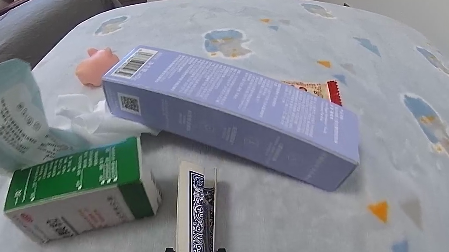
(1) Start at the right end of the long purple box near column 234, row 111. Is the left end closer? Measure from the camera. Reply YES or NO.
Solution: NO
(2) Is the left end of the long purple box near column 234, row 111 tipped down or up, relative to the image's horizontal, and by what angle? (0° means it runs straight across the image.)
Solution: up by 20°
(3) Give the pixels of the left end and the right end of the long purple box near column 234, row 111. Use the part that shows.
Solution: column 104, row 72 and column 358, row 165
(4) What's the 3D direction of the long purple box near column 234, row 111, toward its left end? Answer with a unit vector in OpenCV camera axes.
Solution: (-0.93, -0.35, 0.13)
